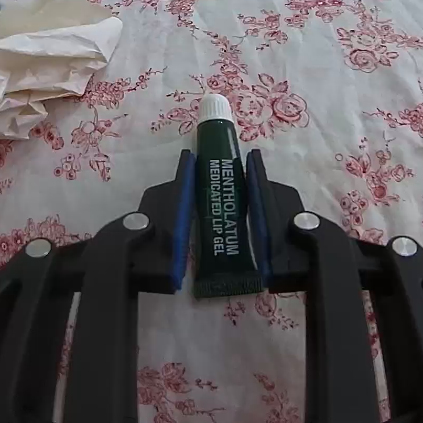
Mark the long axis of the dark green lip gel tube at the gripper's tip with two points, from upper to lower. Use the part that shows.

(x=213, y=94) and (x=227, y=296)

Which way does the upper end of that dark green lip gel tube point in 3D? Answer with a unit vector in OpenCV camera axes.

x=-0.04, y=-0.92, z=0.38

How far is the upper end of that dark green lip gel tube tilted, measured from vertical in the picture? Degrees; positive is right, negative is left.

-4

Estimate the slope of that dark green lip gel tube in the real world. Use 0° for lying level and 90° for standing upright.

5°

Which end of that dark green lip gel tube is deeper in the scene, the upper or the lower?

upper

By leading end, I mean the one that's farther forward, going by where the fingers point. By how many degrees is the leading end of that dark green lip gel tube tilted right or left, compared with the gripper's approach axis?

4° left

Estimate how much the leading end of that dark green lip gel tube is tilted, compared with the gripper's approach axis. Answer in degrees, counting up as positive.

30

